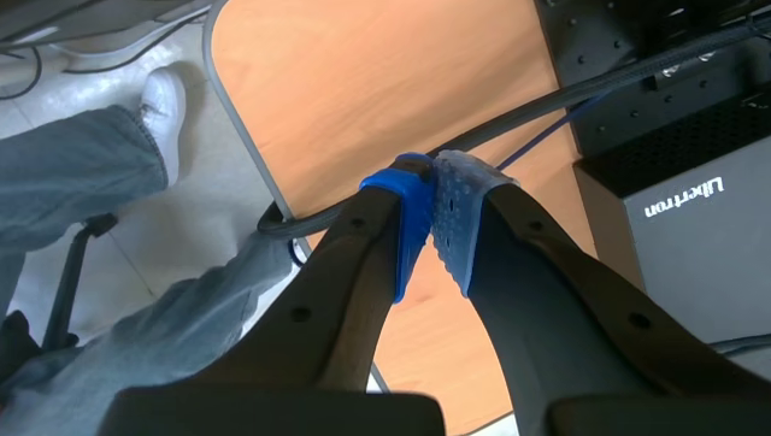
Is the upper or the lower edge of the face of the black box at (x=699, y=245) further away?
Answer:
lower
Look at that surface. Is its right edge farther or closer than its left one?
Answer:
farther
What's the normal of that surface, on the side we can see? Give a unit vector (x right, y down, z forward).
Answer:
x=0.09, y=0.41, z=-0.91
